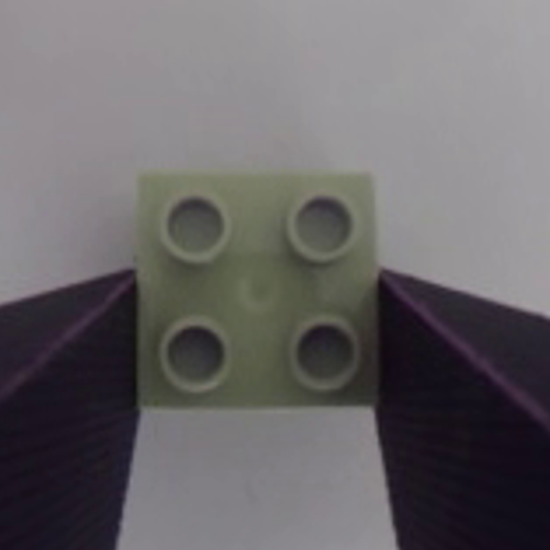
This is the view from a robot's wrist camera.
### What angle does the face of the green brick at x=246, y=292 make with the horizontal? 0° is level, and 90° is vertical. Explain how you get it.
Normal (right, down, forward): (0.01, 0.06, -1.00)
Up: (0.08, -0.07, -0.99)
Result: 9 degrees

